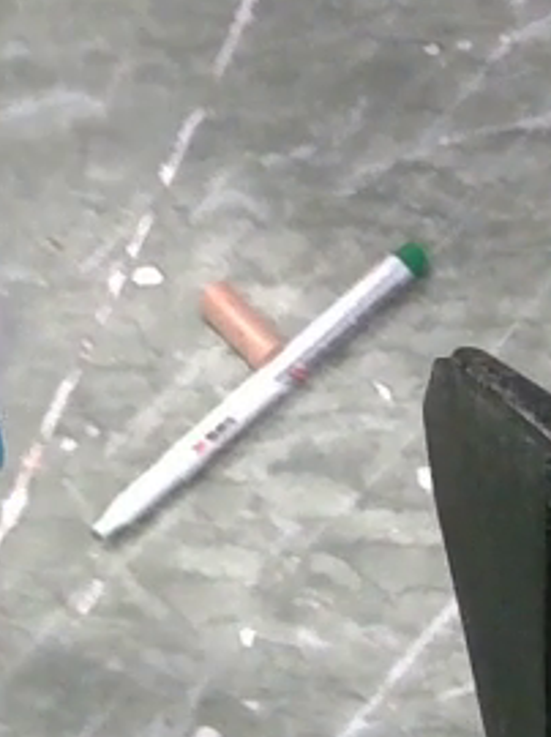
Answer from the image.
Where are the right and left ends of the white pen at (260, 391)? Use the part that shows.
(421, 247) and (97, 537)
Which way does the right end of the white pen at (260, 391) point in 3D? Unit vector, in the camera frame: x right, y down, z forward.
x=0.74, y=-0.67, z=0.06
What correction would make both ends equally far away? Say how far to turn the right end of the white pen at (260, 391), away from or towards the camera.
turn it 2 degrees towards the camera
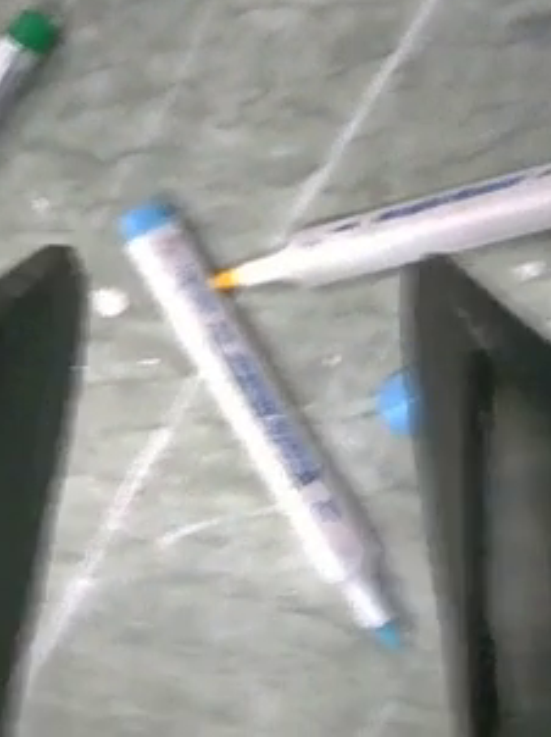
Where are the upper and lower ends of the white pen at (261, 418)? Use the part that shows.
(134, 209) and (400, 645)
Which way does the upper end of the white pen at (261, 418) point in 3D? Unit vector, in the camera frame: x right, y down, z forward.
x=-0.53, y=-0.85, z=0.00
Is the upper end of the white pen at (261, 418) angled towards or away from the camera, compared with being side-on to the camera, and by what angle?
2 degrees towards the camera
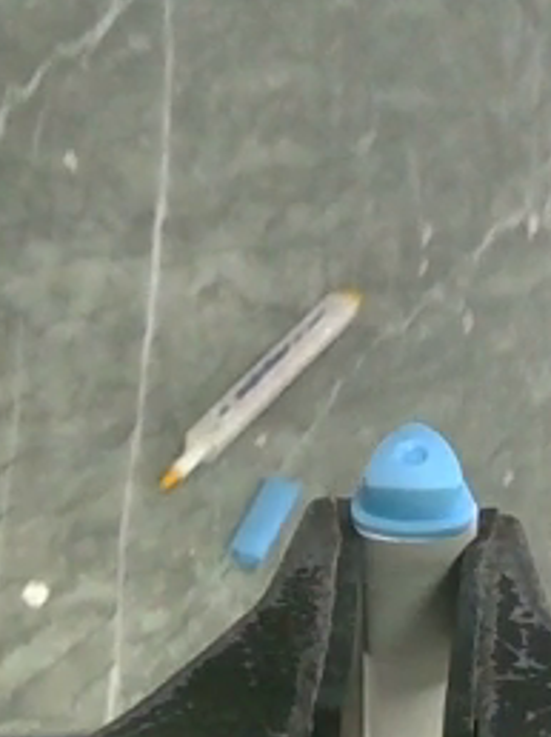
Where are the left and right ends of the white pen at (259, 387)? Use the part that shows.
(159, 485) and (356, 291)
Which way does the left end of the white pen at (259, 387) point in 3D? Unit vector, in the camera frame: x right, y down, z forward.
x=-0.56, y=0.55, z=-0.62
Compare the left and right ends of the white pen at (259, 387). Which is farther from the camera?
the right end
